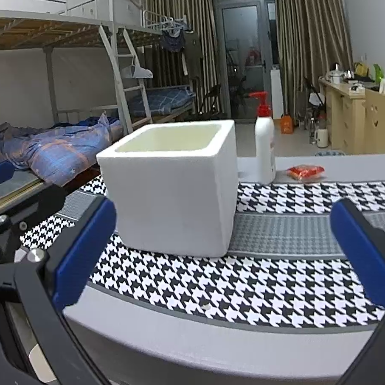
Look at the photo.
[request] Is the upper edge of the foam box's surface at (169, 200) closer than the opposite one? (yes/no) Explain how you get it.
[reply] Normal (right, down, forward): x=-0.27, y=0.47, z=-0.84
Result: yes
